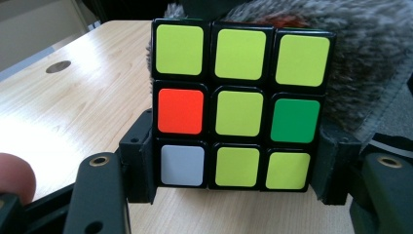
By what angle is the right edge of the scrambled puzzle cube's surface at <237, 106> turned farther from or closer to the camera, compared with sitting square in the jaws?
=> 0 degrees
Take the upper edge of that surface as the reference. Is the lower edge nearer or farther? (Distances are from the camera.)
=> farther
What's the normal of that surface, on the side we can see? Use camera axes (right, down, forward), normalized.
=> x=-0.01, y=0.24, z=-0.97
